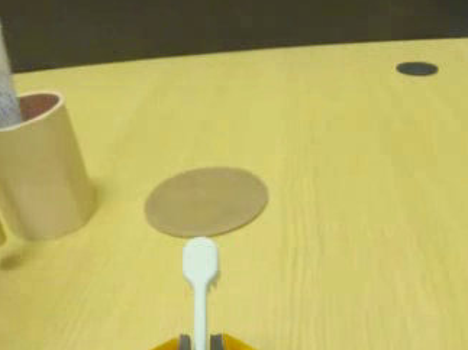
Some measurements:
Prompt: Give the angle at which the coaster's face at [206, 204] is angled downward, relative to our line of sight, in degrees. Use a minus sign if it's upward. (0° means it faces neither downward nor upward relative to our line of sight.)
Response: -55

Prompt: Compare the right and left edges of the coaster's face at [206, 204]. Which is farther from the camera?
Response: The left edge.

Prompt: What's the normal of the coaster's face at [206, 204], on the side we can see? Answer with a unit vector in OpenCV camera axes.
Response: x=-0.13, y=-0.85, z=-0.52

